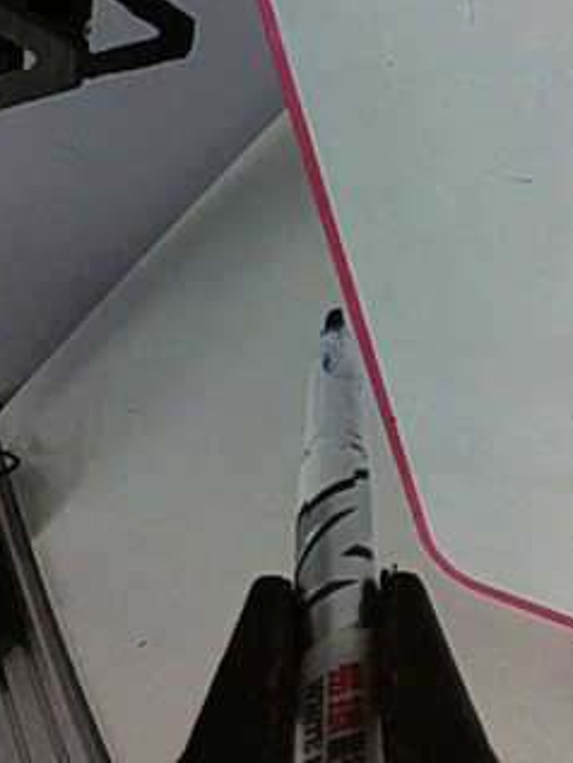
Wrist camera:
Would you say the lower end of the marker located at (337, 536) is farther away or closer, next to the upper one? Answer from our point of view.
closer
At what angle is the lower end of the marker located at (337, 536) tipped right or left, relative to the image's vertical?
left by 1°
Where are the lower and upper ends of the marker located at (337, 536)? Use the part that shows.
(332, 762) and (342, 311)
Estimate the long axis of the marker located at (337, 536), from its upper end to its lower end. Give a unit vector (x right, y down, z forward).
(-0.07, 0.63, -0.77)
